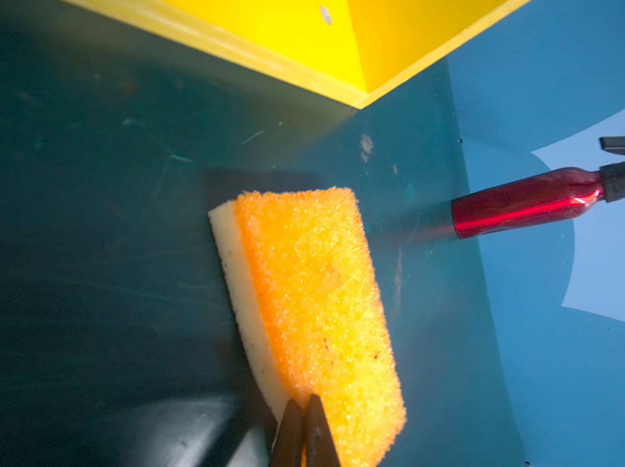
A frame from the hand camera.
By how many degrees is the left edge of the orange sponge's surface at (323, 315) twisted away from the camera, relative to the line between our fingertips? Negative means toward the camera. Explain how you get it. Normal (right, down, forward): x=0.67, y=-0.24, z=-0.70
Line between the fingertips: x=1.00, y=0.00, z=0.05
Result: -39
